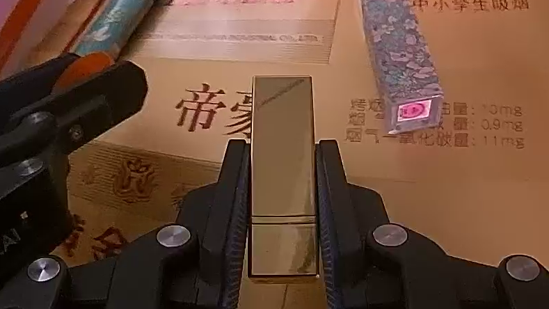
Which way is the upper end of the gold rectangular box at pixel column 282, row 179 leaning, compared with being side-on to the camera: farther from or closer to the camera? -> farther from the camera
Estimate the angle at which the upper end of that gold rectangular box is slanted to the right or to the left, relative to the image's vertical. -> 1° to the right
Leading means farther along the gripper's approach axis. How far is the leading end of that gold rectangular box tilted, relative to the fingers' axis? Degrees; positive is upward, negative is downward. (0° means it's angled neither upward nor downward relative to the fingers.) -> 44
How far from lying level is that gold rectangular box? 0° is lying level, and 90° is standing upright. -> 8°
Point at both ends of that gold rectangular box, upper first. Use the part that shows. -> column 284, row 76 and column 280, row 280
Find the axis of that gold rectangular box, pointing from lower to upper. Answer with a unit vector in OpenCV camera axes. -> (0.03, -0.96, 0.27)
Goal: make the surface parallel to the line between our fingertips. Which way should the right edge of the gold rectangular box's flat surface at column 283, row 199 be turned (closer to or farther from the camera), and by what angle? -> turn it 4° farther from the camera
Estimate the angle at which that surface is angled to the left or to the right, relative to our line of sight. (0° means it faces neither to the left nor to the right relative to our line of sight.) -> 5° to the left
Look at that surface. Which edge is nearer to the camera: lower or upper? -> the lower edge
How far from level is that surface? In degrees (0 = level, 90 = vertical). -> 12°
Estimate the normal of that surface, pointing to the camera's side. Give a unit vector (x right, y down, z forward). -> (-0.10, -0.27, -0.96)
